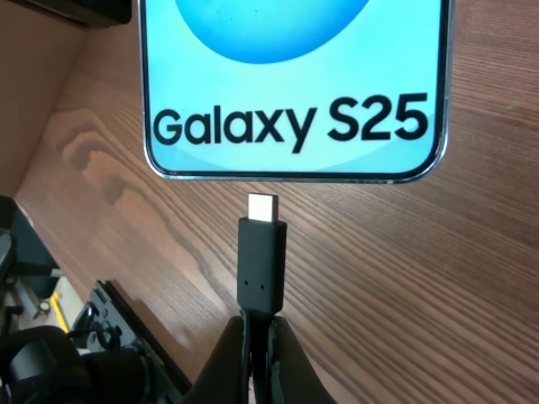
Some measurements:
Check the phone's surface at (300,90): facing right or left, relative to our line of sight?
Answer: Left
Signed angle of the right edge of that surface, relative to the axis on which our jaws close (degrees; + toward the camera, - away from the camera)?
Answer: 22
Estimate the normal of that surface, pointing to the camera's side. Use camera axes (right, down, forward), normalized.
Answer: x=-0.36, y=0.15, z=-0.92
